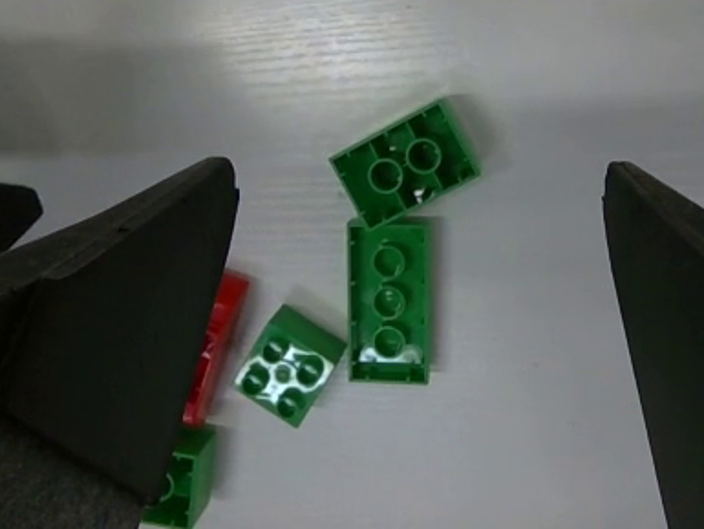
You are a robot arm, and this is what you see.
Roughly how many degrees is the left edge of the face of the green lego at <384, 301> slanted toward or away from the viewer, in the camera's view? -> away by 11 degrees
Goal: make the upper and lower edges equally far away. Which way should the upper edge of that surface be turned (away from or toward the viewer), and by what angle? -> turn it away from the viewer by 21 degrees
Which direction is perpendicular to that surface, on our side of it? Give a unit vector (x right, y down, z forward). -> [-0.22, 0.31, -0.93]
